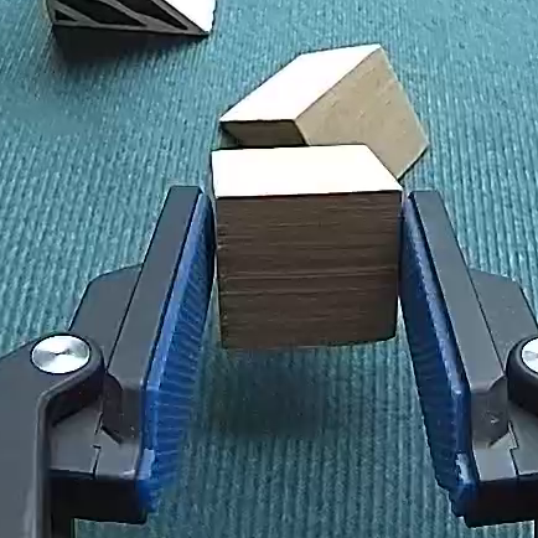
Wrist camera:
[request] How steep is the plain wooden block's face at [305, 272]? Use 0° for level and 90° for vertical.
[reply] 53°
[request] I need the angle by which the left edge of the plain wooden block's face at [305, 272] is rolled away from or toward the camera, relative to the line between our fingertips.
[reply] 0°
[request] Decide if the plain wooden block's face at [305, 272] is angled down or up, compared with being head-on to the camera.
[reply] down
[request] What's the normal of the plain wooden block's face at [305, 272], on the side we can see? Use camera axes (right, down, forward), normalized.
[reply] (-0.03, 0.44, -0.90)
